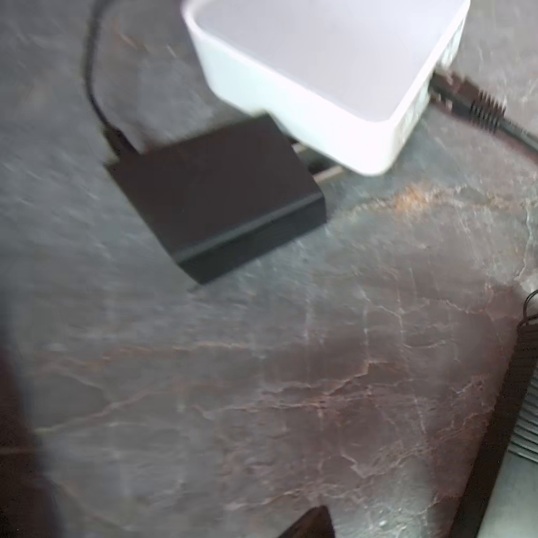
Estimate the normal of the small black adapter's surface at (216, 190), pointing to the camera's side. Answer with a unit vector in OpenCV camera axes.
x=-0.14, y=-0.26, z=-0.96
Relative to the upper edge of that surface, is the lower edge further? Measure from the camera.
no
